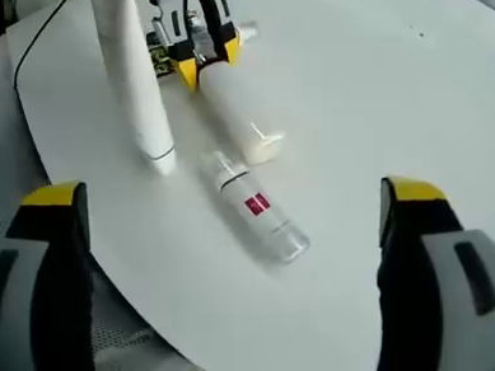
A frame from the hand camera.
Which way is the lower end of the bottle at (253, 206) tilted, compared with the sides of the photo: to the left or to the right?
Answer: to the right
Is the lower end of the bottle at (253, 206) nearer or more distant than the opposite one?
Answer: nearer
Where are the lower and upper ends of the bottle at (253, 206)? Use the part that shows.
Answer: (295, 257) and (213, 153)
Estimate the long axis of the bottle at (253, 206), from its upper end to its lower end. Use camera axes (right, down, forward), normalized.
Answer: [0.57, 0.75, -0.34]
